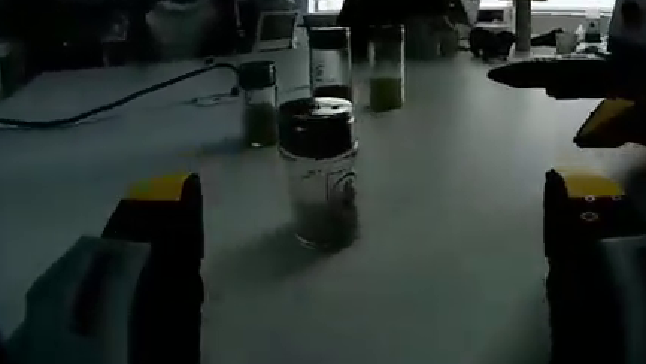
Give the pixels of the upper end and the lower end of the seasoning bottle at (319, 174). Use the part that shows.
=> (313, 97) and (327, 249)
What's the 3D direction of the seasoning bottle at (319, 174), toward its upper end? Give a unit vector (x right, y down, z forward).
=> [-0.07, -0.88, -0.47]
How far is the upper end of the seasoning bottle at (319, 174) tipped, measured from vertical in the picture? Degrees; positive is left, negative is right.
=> 5
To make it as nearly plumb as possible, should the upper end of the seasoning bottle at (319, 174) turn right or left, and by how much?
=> 0 degrees
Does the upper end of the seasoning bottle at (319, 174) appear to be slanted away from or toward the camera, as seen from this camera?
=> Toward
